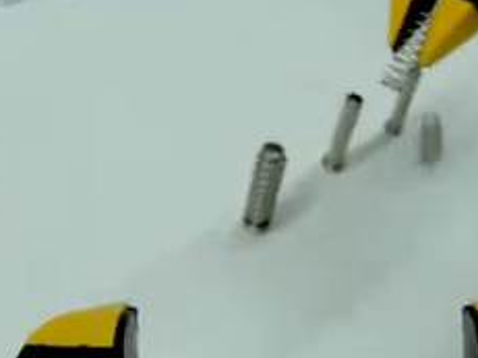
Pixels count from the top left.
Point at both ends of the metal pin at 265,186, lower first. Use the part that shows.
254,229 and 276,143
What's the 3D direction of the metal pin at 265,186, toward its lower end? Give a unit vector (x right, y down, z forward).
(-0.14, 0.71, 0.69)
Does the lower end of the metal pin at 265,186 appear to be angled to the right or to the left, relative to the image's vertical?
left
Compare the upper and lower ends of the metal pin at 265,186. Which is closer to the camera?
upper
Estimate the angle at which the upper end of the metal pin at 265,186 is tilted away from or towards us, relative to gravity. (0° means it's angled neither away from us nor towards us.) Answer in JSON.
{"direction": "none", "degrees": 0}
